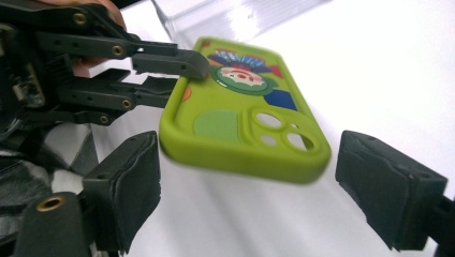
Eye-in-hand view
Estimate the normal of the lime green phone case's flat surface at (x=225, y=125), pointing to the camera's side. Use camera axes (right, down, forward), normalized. x=0.18, y=-0.81, z=-0.57
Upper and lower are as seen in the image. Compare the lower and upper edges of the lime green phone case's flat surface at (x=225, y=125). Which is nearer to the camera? lower
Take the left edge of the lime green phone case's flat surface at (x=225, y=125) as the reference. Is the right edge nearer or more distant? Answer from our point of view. more distant
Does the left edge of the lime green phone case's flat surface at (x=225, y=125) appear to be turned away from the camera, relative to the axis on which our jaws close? no
